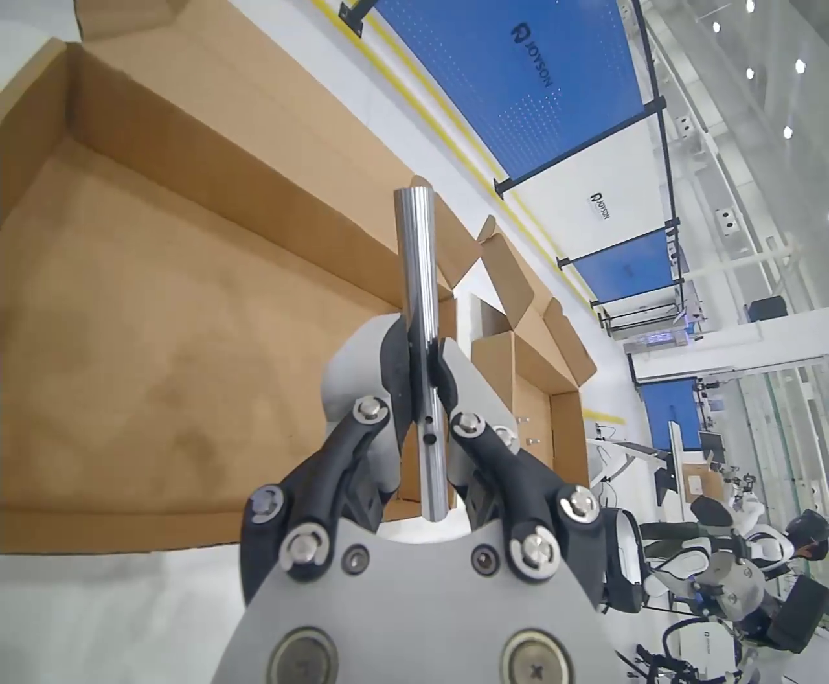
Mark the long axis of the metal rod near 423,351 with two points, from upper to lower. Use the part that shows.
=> 412,185 and 435,522
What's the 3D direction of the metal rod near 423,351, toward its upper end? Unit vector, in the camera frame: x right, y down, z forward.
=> (-0.07, -0.98, -0.19)
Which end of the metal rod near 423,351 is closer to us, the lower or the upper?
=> Upper
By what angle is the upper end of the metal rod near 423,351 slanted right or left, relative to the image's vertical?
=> Left by 4°
